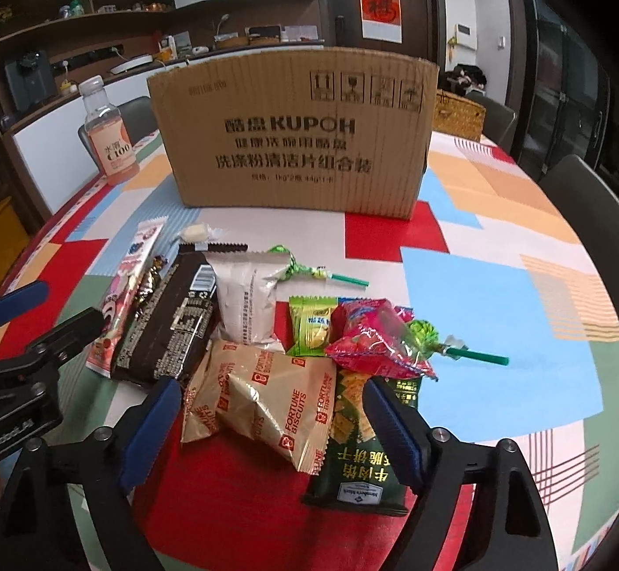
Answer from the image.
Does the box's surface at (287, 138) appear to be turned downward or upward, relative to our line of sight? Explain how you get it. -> Normal (right, down, forward): (-0.13, 0.78, -0.61)
Result: Downward
